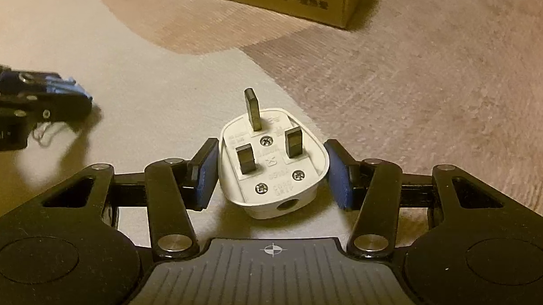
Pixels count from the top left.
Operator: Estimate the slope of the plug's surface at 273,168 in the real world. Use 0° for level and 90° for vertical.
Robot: 5°
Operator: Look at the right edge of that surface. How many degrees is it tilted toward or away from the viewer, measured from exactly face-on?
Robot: 4° toward the viewer
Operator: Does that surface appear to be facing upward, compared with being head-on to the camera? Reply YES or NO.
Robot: YES
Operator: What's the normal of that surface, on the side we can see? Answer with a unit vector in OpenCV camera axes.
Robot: (-0.07, -0.56, -0.83)
